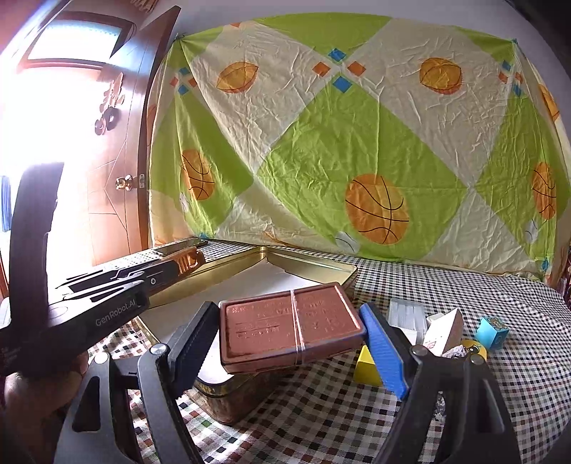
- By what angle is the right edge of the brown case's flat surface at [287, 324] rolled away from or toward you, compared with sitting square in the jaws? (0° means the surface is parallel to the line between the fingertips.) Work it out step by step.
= Normal (right, down, forward): (-0.02, -0.87, -0.50)
Line between the fingertips: (1.00, 0.00, -0.01)
Result: 1 degree toward
